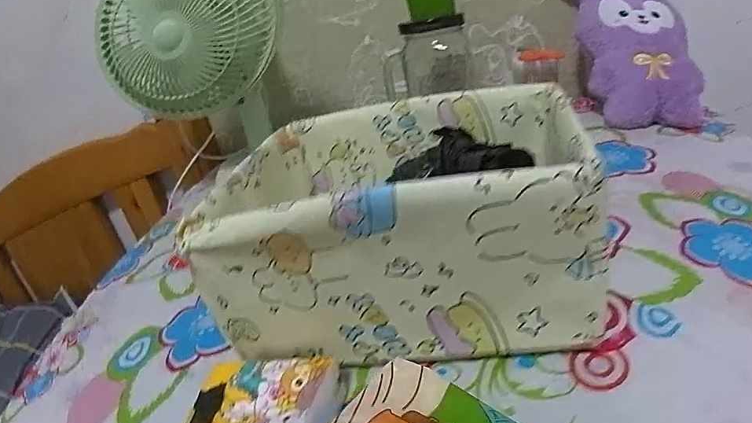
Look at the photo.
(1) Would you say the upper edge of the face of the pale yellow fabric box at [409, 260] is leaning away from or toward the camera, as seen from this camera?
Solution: Toward.
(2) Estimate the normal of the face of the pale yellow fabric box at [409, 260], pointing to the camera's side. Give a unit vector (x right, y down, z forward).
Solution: (-0.16, 0.49, -0.86)
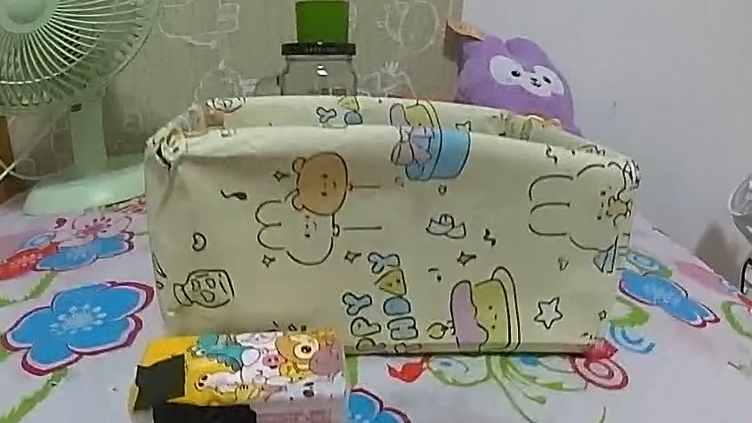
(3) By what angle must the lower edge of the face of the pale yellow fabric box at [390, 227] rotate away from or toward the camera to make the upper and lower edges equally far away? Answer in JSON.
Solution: {"turn": "toward", "degrees": 21}
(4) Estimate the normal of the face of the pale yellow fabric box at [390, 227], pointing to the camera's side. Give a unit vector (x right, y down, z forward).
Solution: (0.20, 0.33, -0.92)
